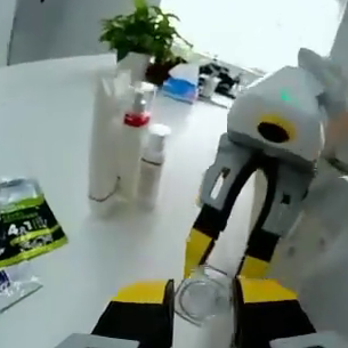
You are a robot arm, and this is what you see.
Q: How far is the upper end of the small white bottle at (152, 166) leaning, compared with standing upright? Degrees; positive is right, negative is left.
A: -4
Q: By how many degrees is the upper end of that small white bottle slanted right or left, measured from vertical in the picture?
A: right by 9°
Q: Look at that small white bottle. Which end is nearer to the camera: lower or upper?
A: upper
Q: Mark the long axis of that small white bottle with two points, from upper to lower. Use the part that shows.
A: (159, 124) and (145, 208)
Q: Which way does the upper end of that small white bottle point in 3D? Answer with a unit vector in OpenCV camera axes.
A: x=0.18, y=-0.86, z=-0.47
